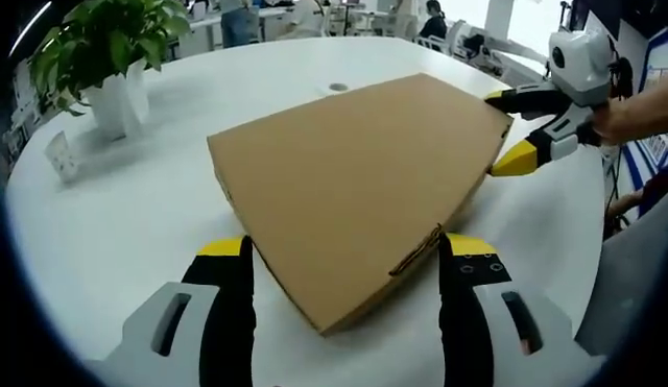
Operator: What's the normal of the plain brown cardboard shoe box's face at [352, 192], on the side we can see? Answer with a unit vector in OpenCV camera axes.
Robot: [0.05, -0.62, -0.78]
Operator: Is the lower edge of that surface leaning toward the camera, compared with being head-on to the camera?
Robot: Yes.
